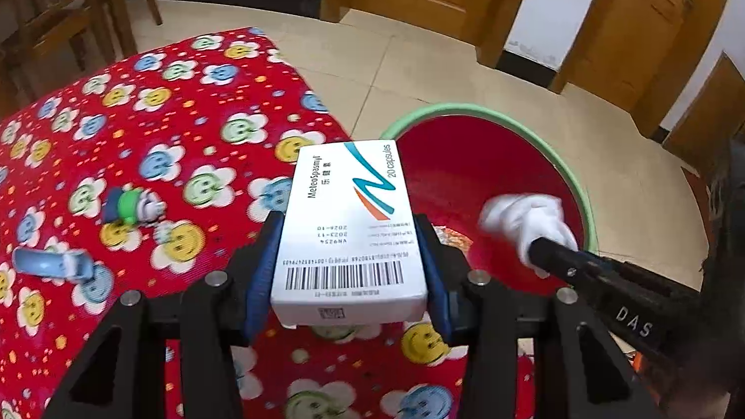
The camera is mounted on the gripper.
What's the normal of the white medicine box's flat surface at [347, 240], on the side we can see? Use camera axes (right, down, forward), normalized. (-0.04, -0.67, -0.74)
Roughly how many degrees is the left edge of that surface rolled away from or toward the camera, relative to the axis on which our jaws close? Away from the camera by 6 degrees
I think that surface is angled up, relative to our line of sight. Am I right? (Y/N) Y
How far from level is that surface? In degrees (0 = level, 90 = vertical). 16 degrees
